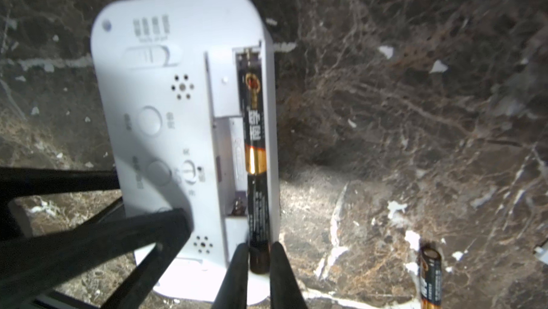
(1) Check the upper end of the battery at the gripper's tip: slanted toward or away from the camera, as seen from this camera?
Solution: Toward.
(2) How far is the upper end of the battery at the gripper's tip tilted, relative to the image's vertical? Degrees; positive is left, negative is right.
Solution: 4
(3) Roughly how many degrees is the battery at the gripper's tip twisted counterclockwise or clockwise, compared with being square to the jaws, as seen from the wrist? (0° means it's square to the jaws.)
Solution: Counterclockwise by 4°.
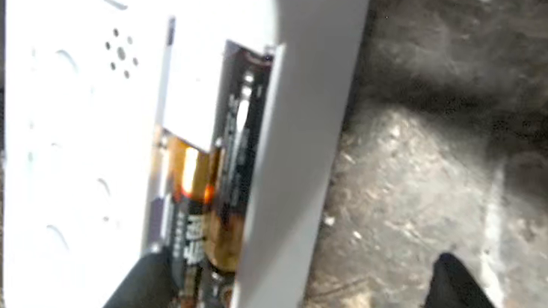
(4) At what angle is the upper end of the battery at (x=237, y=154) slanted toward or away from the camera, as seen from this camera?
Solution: Toward by 33°.
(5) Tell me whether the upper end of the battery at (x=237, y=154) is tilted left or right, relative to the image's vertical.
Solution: Right.
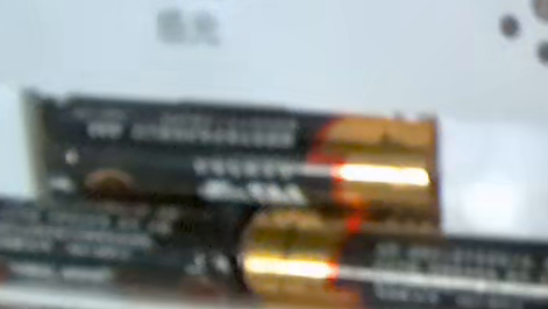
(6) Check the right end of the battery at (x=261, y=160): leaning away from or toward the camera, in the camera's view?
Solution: Toward.
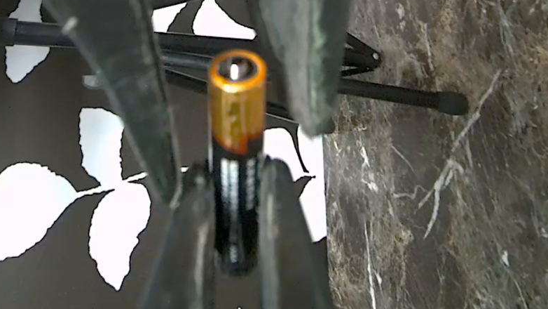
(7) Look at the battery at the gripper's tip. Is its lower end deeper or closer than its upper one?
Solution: Deeper.
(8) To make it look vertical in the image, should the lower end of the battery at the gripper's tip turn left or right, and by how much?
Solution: Turn it right by 1°.
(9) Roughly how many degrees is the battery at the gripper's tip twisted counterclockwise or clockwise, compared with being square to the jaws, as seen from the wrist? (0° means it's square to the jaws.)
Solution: Clockwise by 1°.
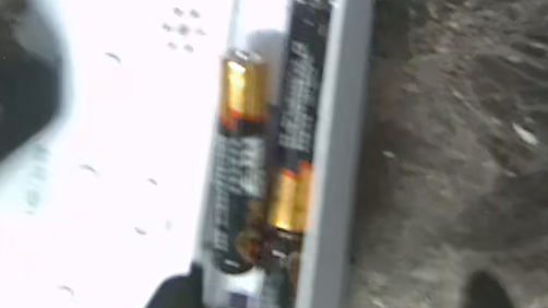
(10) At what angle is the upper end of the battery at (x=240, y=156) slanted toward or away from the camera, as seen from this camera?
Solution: Toward by 8°.
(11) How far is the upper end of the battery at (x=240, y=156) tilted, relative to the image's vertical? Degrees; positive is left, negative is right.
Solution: -4
